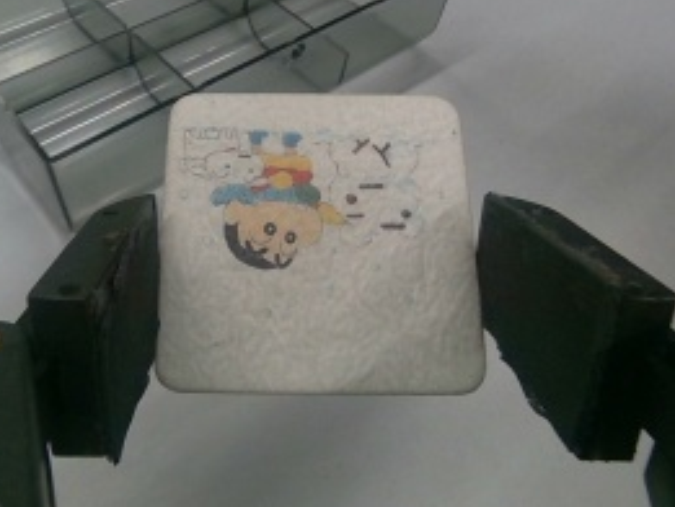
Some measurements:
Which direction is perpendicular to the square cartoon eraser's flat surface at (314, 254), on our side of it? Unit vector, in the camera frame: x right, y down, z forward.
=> (0.12, -0.25, -0.96)
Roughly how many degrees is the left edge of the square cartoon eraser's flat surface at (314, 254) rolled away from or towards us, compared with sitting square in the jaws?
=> 0°.
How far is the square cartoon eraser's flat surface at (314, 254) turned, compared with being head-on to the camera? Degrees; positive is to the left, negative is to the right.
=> -5
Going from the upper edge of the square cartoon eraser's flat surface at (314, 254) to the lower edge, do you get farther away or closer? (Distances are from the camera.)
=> Closer.
